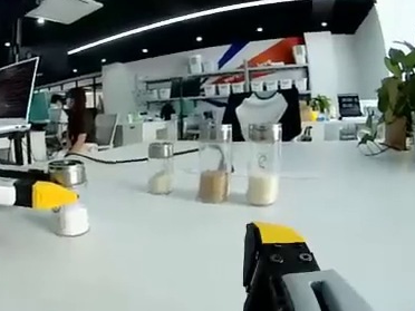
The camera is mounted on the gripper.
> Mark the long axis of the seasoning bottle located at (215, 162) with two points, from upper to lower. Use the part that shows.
(215, 123) and (213, 202)
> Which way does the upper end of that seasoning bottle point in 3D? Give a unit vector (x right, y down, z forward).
[0.00, -0.99, -0.14]
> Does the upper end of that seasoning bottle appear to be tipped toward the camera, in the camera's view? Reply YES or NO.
YES
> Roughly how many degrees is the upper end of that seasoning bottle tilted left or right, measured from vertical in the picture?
right by 2 degrees
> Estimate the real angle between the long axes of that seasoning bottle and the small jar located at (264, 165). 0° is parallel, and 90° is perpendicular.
4 degrees
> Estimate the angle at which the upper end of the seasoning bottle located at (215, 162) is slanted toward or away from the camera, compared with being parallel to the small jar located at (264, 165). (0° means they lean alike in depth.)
away by 4 degrees
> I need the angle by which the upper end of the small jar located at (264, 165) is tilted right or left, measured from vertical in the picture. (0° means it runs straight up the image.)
right by 4 degrees
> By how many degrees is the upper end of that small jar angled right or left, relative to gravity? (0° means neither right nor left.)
right by 1 degree
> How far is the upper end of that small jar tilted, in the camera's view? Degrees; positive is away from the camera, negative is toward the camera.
-14
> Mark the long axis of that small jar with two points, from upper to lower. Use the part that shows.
(265, 124) and (260, 205)
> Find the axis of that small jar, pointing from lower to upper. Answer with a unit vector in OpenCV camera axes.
[0.00, -0.98, -0.20]
